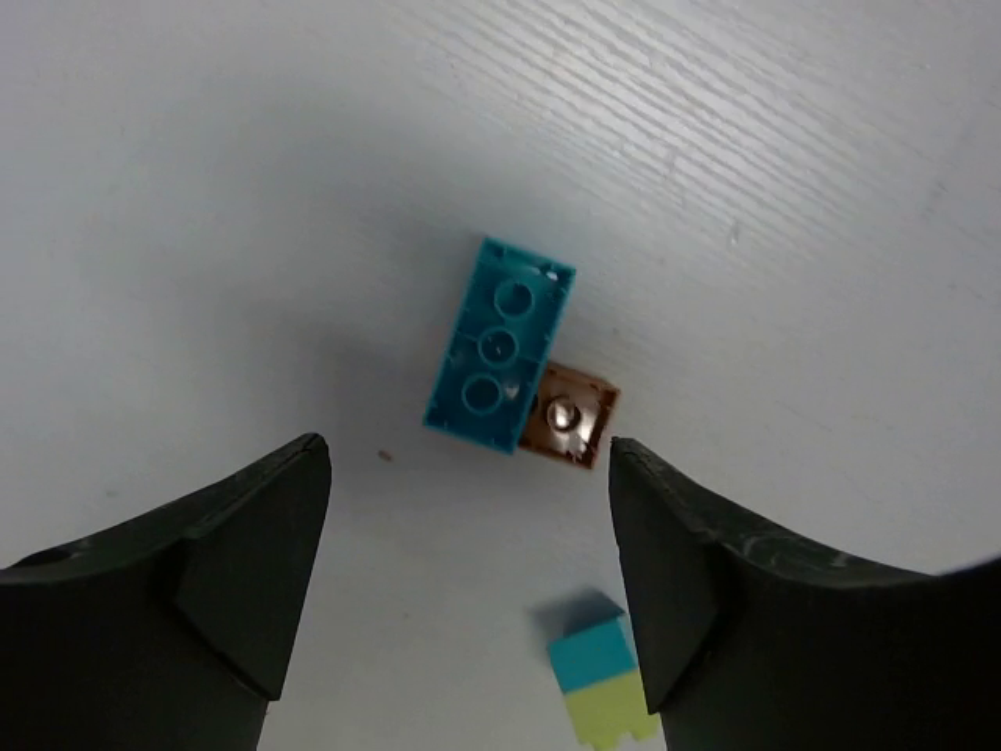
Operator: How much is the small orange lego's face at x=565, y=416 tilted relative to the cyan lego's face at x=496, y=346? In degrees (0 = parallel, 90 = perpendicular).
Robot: 7°
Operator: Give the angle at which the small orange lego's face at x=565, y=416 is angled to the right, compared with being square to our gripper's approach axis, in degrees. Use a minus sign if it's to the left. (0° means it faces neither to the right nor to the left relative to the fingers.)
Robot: 2
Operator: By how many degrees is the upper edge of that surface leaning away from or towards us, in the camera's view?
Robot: 16° towards us
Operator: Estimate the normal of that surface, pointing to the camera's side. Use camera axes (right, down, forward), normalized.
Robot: (0.03, 0.20, -0.98)
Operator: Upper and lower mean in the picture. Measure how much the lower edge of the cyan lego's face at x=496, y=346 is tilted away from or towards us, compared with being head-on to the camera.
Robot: 2° away from us
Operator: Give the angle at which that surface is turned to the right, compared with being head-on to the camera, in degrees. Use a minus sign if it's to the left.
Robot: 3
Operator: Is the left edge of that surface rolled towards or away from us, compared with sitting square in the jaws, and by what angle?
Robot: 3° towards us
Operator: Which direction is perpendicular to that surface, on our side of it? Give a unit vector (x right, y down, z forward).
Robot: (0.06, 0.09, -0.99)
